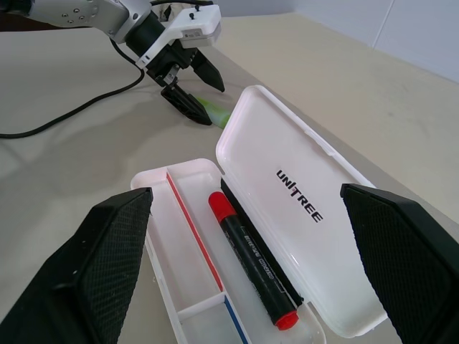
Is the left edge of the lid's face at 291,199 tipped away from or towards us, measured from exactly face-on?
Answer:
Away.
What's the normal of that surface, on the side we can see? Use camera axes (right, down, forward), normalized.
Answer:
[-0.77, -0.01, -0.63]
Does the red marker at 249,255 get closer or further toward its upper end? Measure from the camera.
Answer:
Further.
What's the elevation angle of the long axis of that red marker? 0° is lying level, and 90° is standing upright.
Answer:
1°.
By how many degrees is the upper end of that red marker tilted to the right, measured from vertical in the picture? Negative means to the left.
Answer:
-31
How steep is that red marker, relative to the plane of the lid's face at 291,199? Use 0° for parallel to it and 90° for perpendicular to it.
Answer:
2°.
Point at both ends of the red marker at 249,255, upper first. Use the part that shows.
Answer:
212,193 and 292,326
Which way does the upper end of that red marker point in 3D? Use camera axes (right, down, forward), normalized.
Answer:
[-0.45, -0.65, 0.61]
